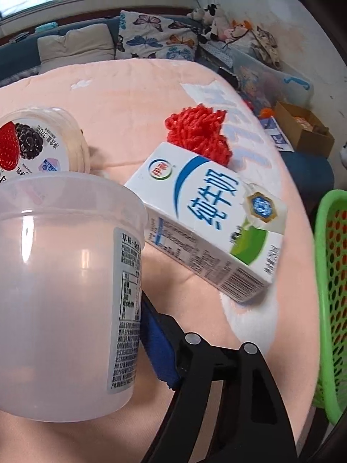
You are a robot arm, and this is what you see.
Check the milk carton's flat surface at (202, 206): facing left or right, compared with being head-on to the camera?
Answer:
Right
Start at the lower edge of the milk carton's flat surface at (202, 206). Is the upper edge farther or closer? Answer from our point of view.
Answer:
Farther
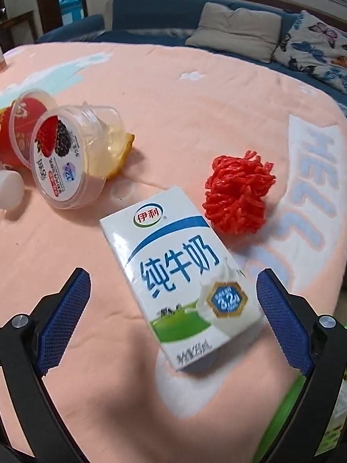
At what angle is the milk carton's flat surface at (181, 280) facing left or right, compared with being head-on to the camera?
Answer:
2° right
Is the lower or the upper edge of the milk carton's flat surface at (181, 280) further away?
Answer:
Upper
